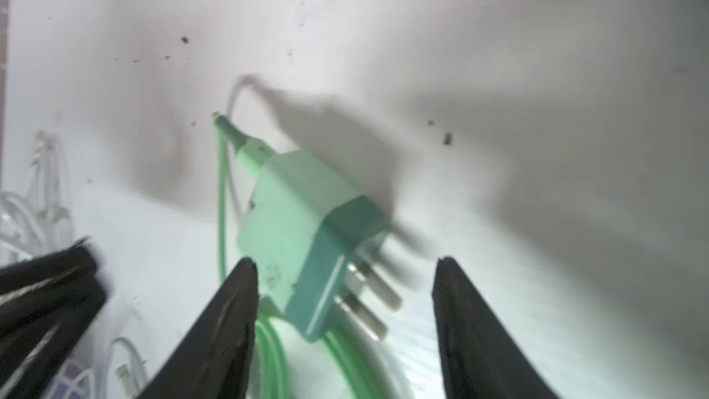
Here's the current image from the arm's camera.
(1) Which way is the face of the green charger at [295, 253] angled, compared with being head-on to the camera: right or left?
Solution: left
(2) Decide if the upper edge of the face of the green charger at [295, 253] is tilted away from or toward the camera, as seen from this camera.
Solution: toward
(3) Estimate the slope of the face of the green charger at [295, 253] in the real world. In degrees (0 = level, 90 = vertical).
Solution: 1°
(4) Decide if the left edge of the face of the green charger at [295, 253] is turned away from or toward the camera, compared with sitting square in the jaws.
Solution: away
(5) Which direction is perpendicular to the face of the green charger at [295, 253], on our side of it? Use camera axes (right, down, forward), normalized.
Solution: x=-0.59, y=0.20, z=-0.78
